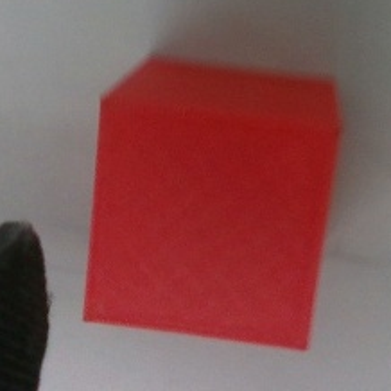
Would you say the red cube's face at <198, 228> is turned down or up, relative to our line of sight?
down
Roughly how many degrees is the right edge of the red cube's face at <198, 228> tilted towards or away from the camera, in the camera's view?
towards by 6°
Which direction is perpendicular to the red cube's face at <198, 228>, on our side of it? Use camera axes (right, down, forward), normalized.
x=-0.10, y=0.35, z=-0.93
